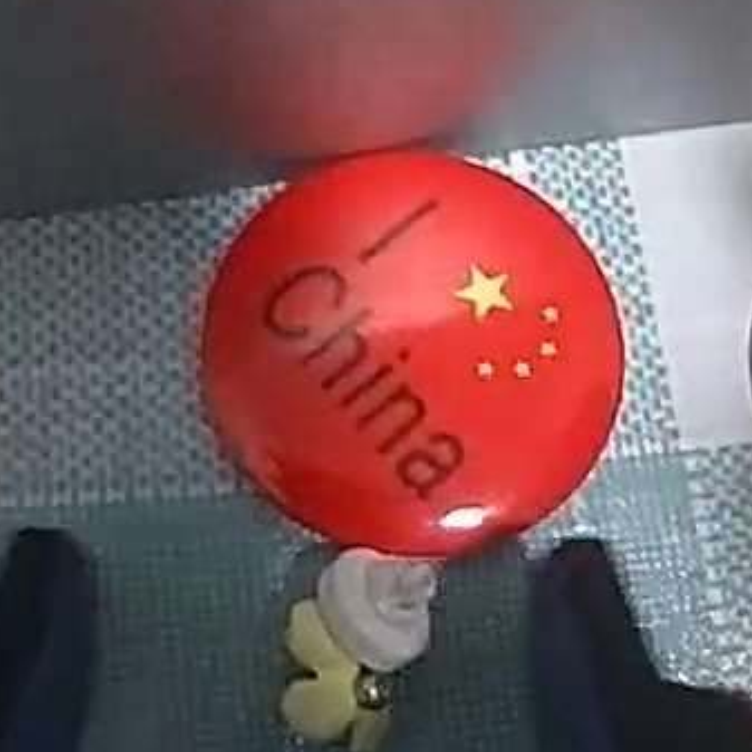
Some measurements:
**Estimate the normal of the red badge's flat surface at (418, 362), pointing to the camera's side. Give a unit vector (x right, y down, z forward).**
x=0.12, y=-0.29, z=-0.95

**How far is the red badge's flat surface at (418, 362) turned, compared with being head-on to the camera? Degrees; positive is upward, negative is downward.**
18

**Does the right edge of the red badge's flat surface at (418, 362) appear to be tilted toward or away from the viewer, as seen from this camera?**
away from the viewer

